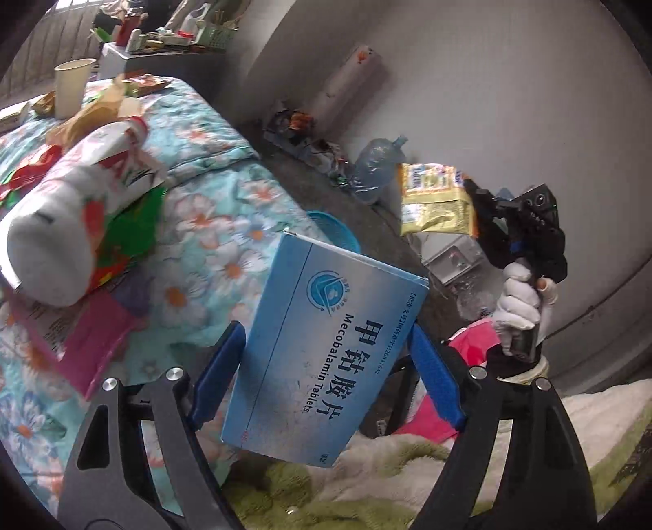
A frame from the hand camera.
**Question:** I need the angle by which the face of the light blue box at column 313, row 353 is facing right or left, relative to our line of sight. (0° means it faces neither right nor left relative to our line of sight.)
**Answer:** 1° right.

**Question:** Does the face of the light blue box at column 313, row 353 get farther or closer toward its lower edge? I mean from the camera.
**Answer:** Farther.

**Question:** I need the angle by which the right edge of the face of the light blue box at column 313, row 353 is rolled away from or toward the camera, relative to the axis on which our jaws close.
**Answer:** 3° away.

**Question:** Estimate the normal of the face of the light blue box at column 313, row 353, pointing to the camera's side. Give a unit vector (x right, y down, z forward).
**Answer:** x=0.06, y=0.08, z=-0.99

